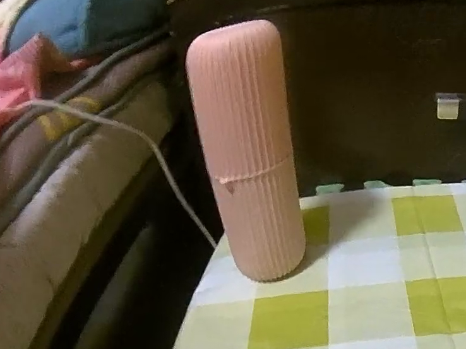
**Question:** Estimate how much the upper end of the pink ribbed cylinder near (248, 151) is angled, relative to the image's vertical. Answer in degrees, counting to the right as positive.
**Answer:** -8

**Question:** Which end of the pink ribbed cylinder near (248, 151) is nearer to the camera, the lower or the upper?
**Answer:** upper

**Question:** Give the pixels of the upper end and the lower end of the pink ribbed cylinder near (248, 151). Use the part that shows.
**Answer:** (236, 24) and (271, 279)

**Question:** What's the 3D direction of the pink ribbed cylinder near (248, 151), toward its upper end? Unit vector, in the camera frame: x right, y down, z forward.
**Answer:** [-0.20, -0.89, -0.40]

